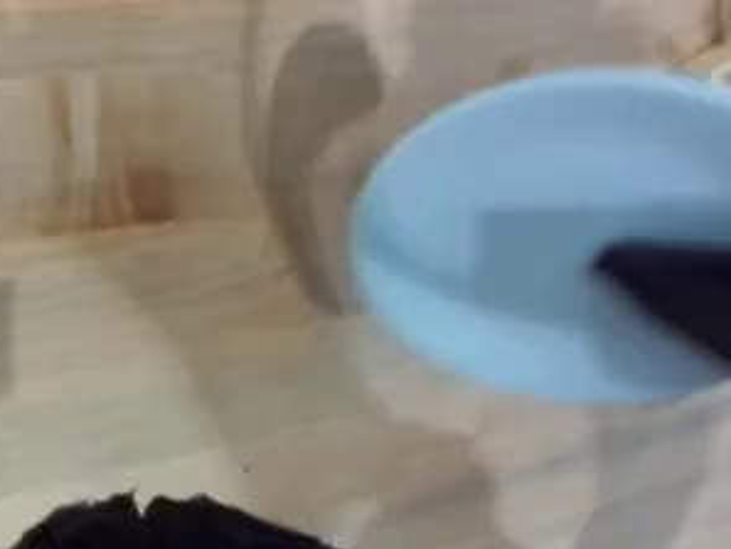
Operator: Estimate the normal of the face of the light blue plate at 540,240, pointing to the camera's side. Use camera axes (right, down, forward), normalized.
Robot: [-0.20, 0.65, -0.74]
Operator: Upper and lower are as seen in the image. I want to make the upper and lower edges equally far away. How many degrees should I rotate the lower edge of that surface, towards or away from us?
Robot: turn it towards us by 39°
